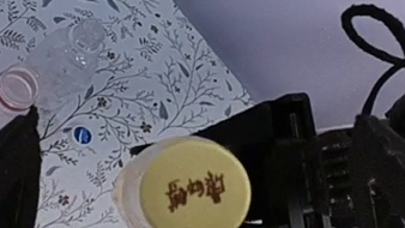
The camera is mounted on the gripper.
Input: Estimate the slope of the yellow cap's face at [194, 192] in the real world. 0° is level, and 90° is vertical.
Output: 37 degrees
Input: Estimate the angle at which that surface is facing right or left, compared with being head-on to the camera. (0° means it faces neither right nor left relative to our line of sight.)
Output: Right by 5 degrees
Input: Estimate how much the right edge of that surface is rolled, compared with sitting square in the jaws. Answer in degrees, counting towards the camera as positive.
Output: -5
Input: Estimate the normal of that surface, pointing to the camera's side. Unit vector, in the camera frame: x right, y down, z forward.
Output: [0.10, -0.25, -0.96]
